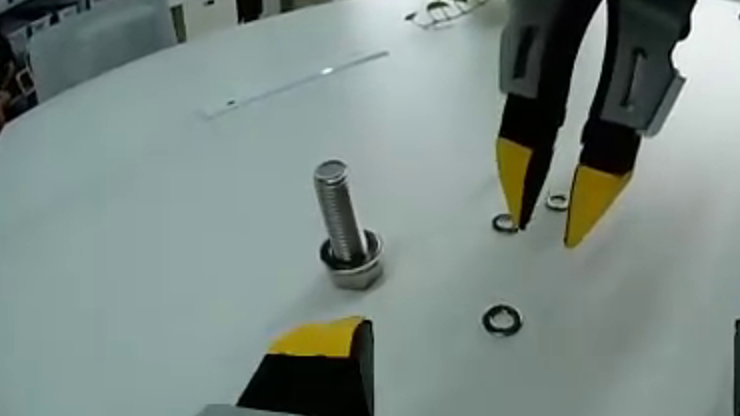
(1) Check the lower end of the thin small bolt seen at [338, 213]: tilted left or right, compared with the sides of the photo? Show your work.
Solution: Ends: lower [354, 264]; upper [325, 162]
Result: right
